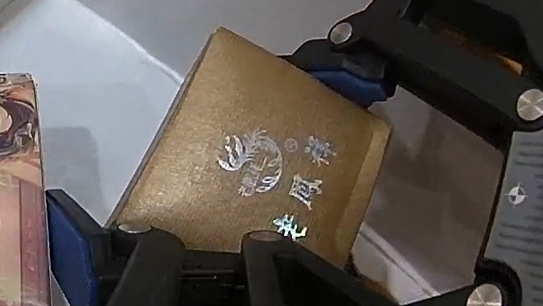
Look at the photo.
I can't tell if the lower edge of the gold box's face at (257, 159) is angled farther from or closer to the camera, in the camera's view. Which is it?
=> Closer to the camera
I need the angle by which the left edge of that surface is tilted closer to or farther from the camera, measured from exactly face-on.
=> Closer to the camera by 14 degrees
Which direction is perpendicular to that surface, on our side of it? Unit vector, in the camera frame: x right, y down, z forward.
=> (0.26, -0.27, -0.93)
